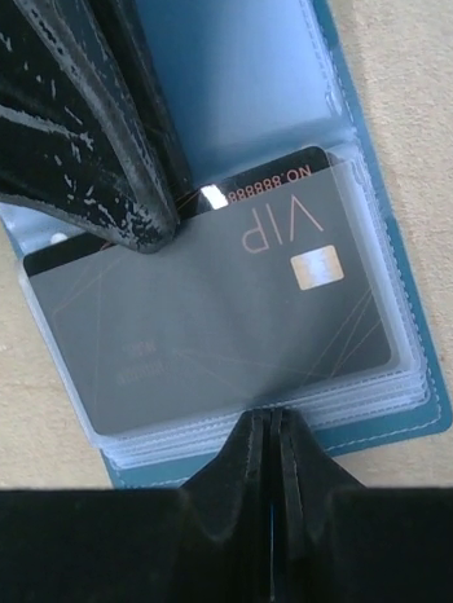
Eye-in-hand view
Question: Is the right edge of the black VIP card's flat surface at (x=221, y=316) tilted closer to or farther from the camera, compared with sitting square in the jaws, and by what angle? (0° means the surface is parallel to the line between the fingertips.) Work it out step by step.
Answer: Normal (right, down, forward): [-0.23, 0.28, -0.93]
Line between the fingertips: [1.00, 0.00, -0.08]
Result: 9 deg closer

